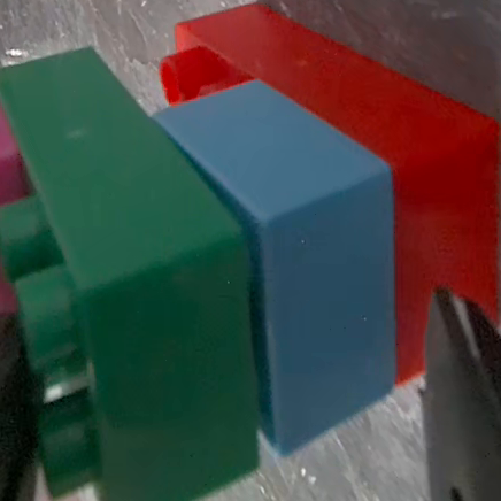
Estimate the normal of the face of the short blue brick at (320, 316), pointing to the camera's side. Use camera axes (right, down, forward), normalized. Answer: (0.51, 0.43, -0.74)
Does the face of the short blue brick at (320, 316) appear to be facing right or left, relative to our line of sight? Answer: Right
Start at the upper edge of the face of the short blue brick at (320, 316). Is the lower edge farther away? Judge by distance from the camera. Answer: Yes
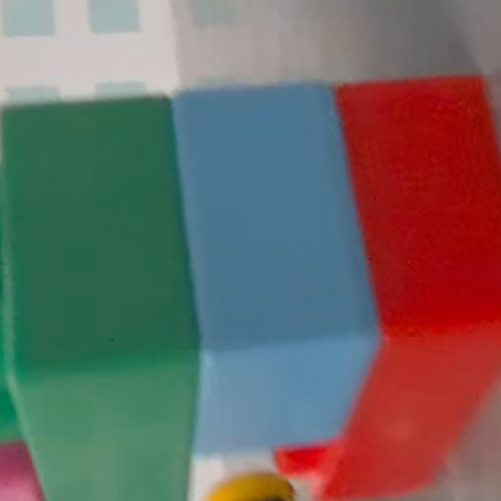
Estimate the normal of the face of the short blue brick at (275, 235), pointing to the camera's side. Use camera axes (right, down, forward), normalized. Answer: (0.08, -0.45, -0.89)
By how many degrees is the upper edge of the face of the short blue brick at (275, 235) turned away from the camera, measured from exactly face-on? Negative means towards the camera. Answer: 27
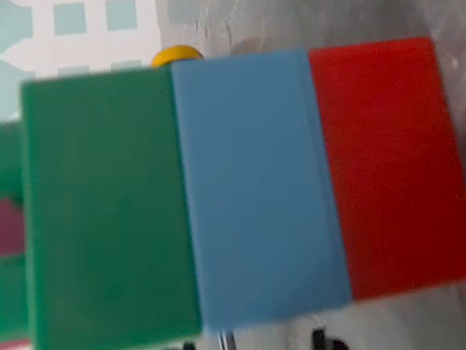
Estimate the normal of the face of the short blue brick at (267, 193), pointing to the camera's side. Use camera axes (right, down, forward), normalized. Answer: (0.18, -0.14, -0.97)
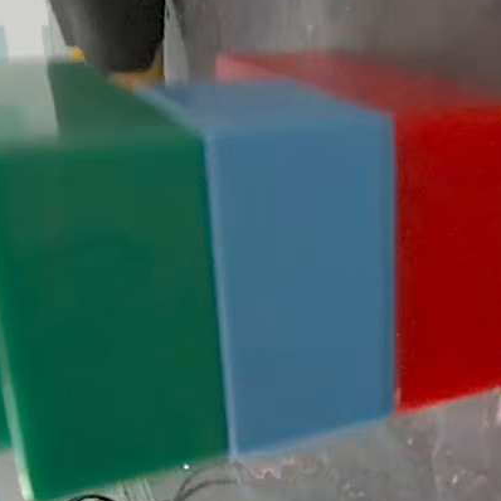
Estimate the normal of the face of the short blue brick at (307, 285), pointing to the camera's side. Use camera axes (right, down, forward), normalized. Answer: (0.26, 0.24, -0.94)
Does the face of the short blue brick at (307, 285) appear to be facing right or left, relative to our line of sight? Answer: Right
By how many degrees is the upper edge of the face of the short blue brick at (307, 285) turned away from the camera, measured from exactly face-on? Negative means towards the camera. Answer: -17
